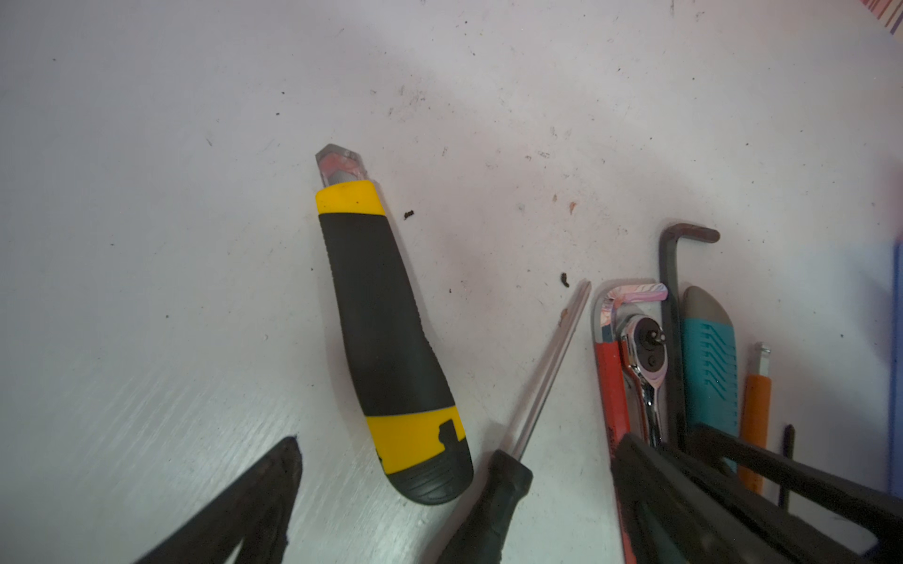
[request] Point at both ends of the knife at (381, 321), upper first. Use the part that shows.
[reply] (332, 144) and (433, 509)
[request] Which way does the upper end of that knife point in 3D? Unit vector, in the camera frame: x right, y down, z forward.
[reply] (-0.31, -0.94, 0.13)
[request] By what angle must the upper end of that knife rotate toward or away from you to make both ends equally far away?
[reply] turn it toward me by 6°
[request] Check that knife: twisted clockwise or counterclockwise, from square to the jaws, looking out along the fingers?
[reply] counterclockwise
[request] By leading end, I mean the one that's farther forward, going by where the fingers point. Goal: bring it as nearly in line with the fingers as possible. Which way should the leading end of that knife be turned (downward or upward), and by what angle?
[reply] turn it downward by 55°
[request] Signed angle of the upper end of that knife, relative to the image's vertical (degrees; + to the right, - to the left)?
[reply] -16
